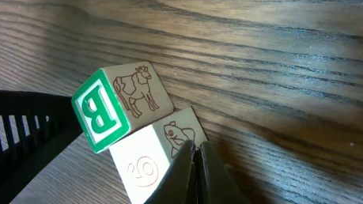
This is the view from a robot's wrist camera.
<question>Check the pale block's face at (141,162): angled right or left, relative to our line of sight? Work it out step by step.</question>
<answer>Normal (right, down, forward): (-0.54, 0.15, -0.83)
Result: Left.</answer>
